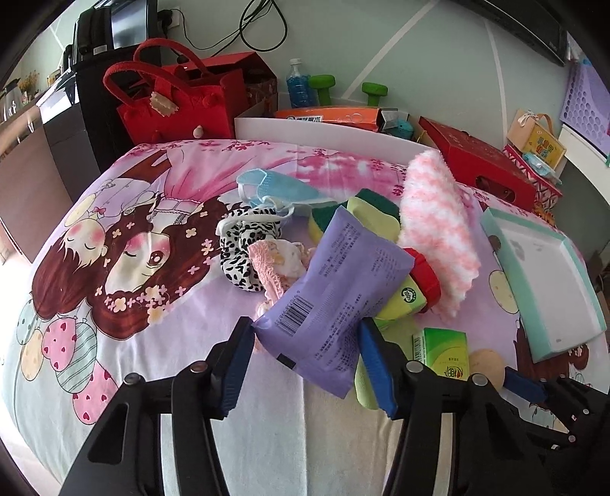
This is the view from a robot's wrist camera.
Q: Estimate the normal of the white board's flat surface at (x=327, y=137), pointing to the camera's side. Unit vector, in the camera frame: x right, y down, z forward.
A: x=-0.18, y=0.58, z=-0.79
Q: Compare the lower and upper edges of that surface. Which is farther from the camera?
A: Lower
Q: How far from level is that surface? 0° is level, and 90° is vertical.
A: 80 deg
